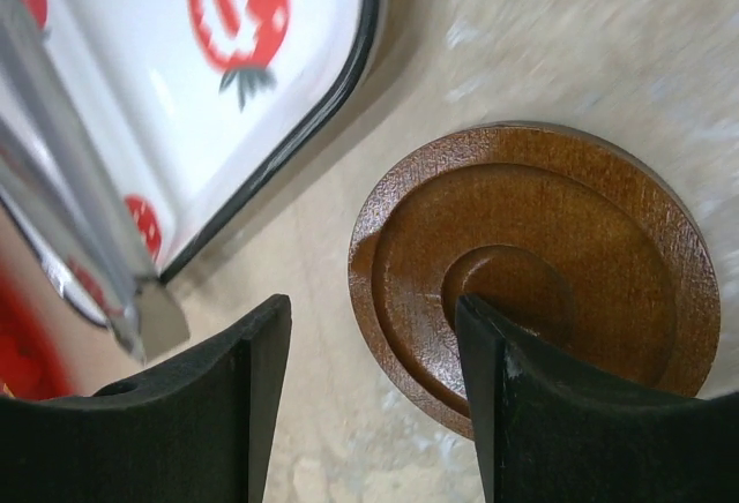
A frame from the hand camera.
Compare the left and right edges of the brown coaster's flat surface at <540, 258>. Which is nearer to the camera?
Right

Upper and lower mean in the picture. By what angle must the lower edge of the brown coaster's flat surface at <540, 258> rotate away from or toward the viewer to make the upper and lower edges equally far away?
Turn it 20 deg toward the viewer

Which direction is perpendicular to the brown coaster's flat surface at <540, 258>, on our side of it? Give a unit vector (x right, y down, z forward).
[-0.52, 0.33, -0.79]

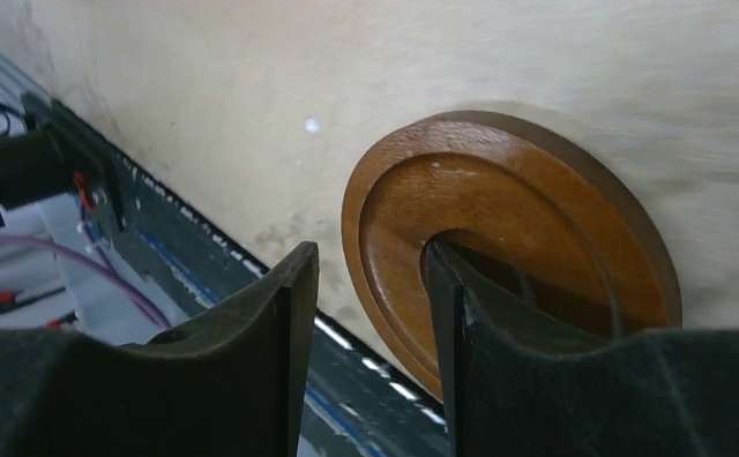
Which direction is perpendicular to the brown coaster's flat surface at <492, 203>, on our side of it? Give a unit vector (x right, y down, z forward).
[-0.69, 0.36, -0.63]

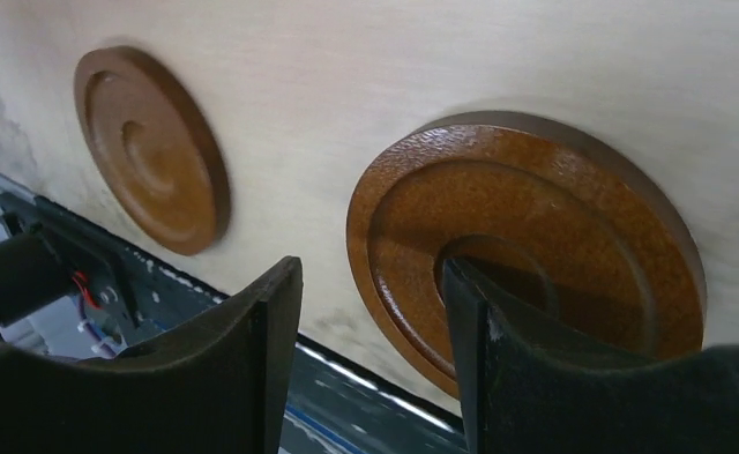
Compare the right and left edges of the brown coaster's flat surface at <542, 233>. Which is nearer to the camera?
Right

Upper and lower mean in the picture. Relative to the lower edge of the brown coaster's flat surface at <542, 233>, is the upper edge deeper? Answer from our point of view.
No

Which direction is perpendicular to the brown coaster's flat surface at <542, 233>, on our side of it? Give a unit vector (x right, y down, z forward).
[-0.58, 0.45, -0.68]

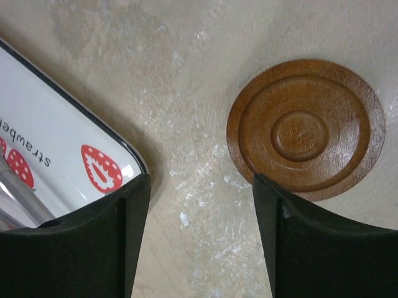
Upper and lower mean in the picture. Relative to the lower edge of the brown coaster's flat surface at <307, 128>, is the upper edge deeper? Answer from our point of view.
No

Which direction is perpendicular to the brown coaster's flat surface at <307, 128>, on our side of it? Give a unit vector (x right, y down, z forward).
[-0.32, 0.29, -0.90]

